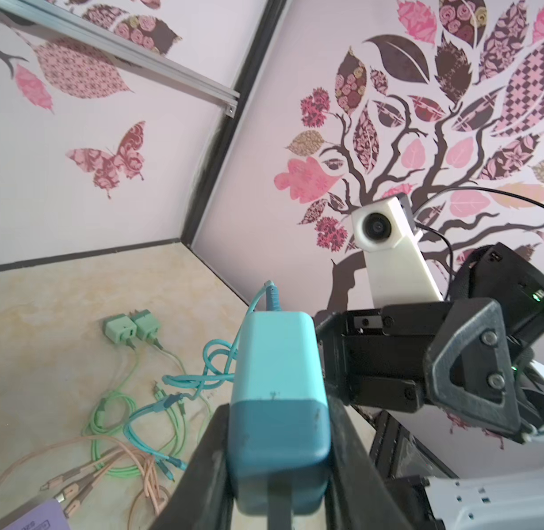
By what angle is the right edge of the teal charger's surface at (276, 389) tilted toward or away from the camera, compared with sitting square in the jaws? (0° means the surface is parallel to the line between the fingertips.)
1° away
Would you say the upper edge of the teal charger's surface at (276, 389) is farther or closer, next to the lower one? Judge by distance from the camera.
Farther
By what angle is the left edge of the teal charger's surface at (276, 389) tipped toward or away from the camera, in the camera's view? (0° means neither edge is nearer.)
2° toward
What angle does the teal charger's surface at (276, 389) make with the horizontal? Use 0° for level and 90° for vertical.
26°
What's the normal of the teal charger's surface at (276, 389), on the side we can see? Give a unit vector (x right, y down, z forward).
x=0.02, y=-0.81, z=-0.59
